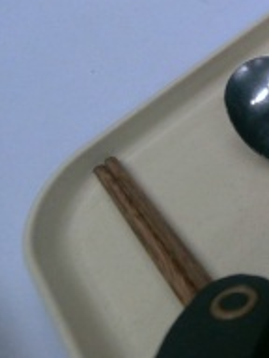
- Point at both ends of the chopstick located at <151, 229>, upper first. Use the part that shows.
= <101, 161> and <200, 294>
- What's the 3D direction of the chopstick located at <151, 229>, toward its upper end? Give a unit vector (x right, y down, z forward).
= x=-0.40, y=-0.59, z=0.70
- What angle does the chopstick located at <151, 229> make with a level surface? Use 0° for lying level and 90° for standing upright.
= 1 degree.
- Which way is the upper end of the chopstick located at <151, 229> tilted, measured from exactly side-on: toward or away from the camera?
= Away from the camera.
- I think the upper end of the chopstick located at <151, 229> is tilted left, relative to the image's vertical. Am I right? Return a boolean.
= True
